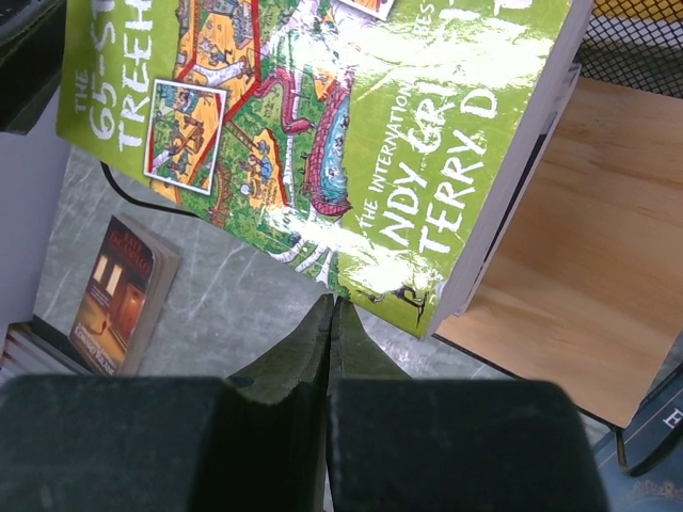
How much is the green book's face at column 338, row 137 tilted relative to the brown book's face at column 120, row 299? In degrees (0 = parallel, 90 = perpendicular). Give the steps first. Normal (right, down, forward): [-0.48, 0.13, -0.87]
Other normal: [-0.51, -0.05, -0.86]
Result: 10 degrees
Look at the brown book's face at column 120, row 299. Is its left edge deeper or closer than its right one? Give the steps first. Normal (right, down, forward): [-0.51, -0.05, -0.86]
Result: deeper
